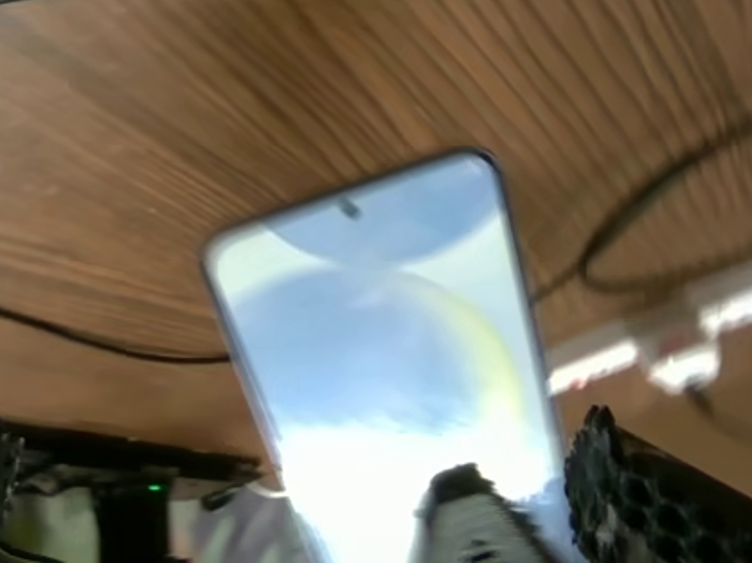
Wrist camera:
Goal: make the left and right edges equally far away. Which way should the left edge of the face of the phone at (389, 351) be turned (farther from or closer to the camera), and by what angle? Turn it 15° farther from the camera.
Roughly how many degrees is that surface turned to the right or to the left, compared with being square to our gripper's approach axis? 6° right.
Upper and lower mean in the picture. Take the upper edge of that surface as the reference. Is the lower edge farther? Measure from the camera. Yes.
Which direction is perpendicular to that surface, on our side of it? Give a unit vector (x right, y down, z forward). x=0.22, y=0.32, z=-0.92
